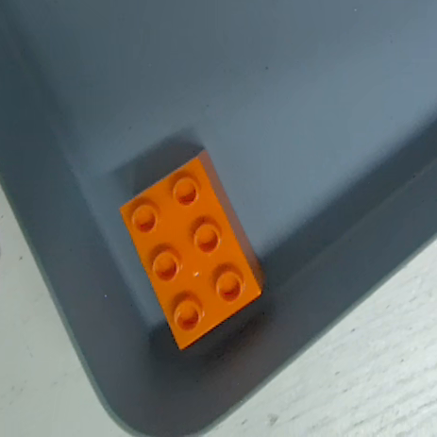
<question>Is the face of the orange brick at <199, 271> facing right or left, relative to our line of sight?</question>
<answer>left</answer>
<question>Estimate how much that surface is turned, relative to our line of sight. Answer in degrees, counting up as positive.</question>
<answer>-14</answer>
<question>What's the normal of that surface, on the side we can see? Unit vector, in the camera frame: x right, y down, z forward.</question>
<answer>[-0.13, 0.18, -0.98]</answer>
